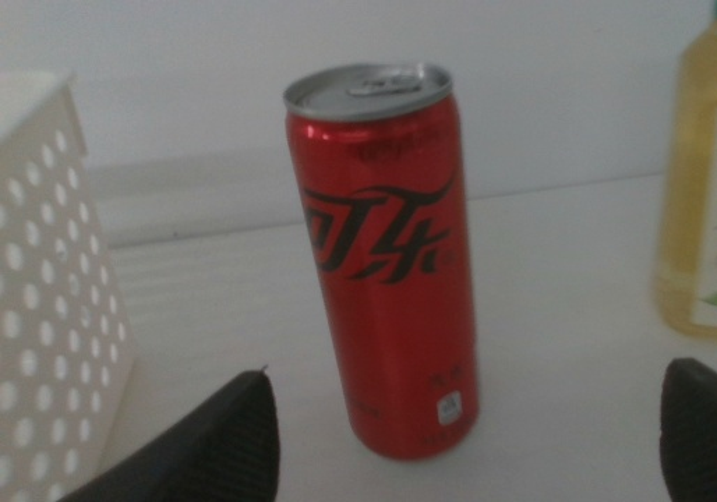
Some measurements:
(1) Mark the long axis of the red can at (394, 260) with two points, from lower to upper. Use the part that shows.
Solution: (422, 457) and (366, 64)
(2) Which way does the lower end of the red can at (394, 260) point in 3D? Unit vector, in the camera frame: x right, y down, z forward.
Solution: [0.15, 0.81, 0.57]
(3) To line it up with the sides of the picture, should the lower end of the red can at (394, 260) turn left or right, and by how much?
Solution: Turn it left by 8°.
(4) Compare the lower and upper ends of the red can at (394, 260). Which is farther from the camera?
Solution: Lower.
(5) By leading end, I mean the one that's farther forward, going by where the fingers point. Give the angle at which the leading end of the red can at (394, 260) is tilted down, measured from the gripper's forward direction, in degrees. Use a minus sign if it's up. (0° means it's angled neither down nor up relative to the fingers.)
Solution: 75
